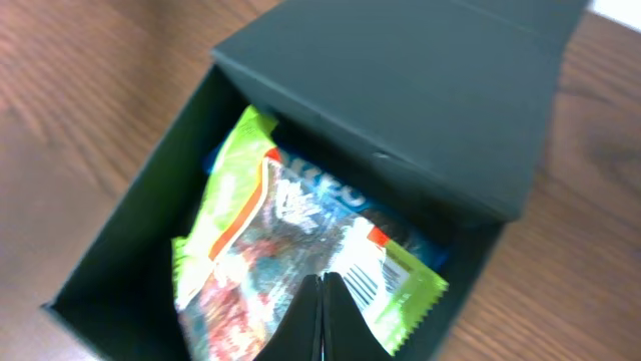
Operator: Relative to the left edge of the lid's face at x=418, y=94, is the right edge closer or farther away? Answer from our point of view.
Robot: Farther away
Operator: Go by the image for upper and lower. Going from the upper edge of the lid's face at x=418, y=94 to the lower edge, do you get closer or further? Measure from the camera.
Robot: Closer
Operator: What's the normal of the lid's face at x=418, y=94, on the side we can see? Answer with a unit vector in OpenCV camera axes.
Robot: [0.14, -0.55, -0.82]
